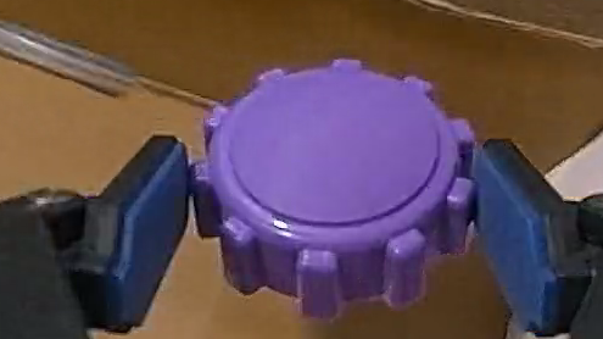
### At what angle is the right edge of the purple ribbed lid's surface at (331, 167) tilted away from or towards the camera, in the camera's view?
Towards by 4 degrees

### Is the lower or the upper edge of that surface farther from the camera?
Upper

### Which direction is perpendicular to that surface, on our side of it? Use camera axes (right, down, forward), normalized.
[-0.08, -0.60, -0.79]

